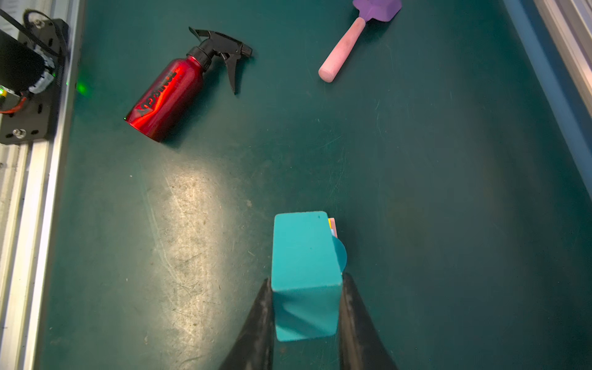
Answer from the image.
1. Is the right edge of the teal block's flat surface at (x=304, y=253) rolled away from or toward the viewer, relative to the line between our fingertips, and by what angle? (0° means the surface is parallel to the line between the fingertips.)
6° toward the viewer.
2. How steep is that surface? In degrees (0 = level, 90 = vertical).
50°.
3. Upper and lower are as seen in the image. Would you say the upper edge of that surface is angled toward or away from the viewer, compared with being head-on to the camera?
Away from the viewer.
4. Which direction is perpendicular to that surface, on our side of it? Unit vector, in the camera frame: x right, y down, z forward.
(-0.11, -0.86, -0.50)
